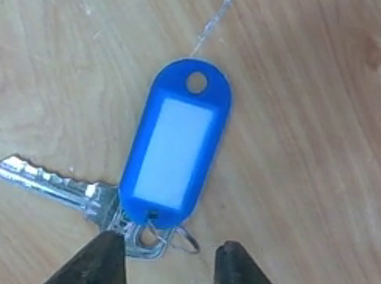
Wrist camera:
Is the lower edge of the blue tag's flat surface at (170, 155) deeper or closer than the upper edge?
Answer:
deeper
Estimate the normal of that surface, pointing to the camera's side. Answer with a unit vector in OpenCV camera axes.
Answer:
x=0.03, y=0.23, z=-0.97
